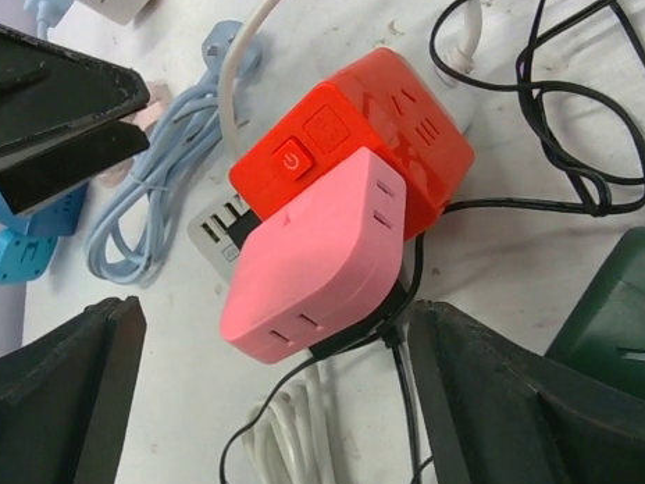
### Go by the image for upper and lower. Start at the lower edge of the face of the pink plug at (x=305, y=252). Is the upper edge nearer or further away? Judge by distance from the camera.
Further away.

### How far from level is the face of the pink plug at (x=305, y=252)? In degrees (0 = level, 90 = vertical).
25°.

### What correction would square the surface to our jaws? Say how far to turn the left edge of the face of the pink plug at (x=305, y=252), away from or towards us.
Turn it 47° towards us.

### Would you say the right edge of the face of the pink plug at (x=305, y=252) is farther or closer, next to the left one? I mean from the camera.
Closer.

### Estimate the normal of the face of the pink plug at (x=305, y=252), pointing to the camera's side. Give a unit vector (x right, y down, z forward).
x=-0.70, y=-0.53, z=-0.49

